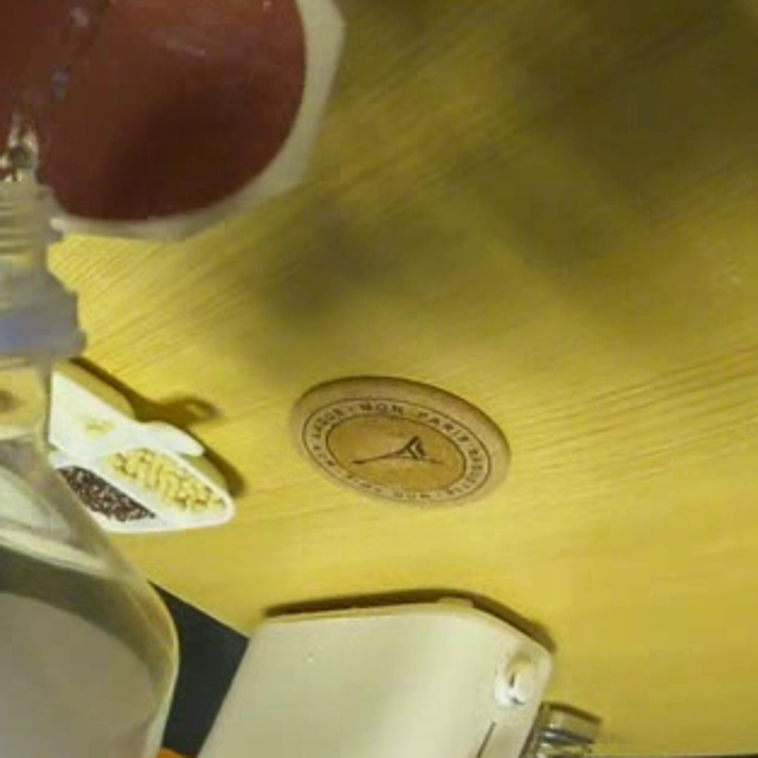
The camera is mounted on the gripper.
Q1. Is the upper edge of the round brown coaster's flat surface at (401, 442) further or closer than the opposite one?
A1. Closer

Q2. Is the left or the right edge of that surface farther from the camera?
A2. Left

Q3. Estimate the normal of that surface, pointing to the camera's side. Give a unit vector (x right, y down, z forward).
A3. [-0.26, 0.79, -0.56]

